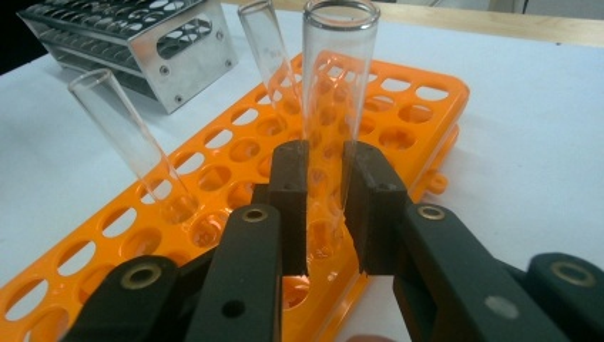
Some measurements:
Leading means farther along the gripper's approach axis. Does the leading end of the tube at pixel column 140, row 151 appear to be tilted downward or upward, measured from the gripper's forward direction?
Downward
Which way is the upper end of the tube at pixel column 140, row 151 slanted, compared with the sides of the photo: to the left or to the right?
To the left
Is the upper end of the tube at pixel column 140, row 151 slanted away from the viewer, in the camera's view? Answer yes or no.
No
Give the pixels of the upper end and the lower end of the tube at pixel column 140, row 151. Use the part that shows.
column 84, row 73 and column 187, row 218
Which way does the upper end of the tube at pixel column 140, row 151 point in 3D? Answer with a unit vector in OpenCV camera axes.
(-0.18, -0.71, -0.69)
